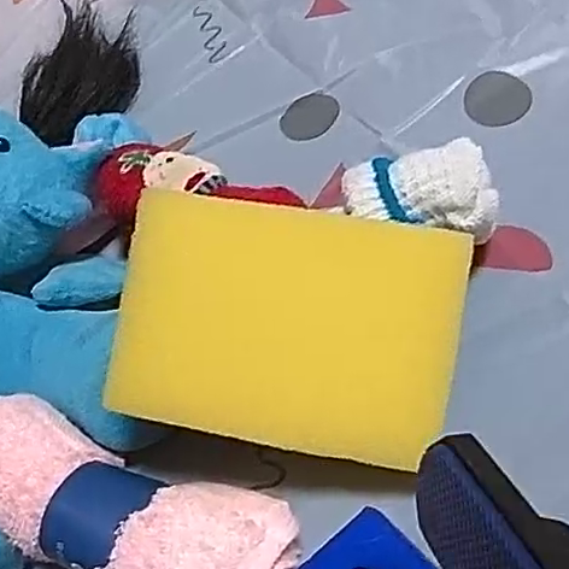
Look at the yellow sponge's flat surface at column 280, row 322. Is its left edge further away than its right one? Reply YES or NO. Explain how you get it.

Normal (right, down, forward): x=-0.19, y=-0.04, z=-0.98
Result: YES

